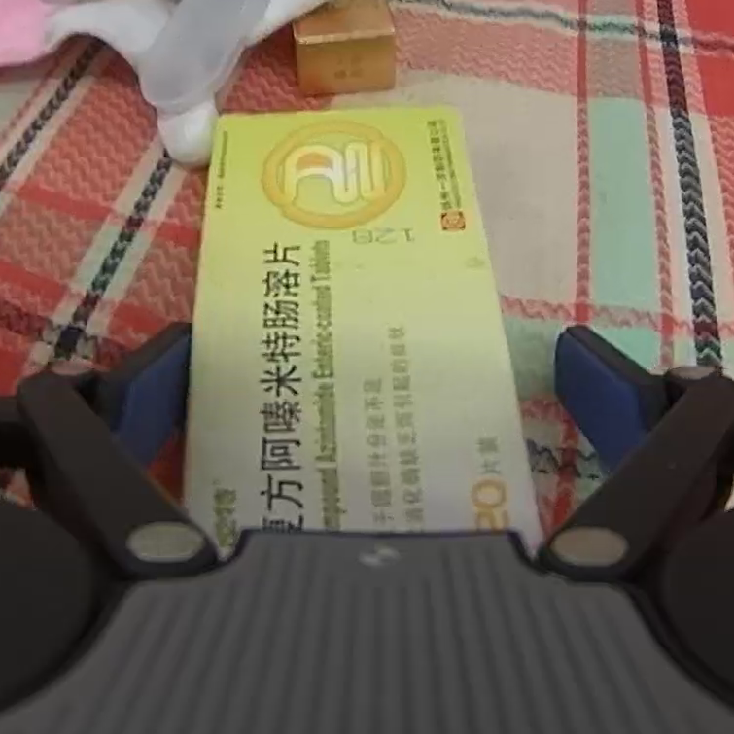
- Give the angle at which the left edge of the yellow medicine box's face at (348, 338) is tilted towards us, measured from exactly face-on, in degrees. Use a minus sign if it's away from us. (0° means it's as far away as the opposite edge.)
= -3
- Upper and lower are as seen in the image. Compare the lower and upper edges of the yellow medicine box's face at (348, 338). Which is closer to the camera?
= Lower.
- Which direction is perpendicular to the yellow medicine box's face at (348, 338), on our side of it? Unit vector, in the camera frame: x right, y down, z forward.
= [-0.02, -0.47, -0.88]
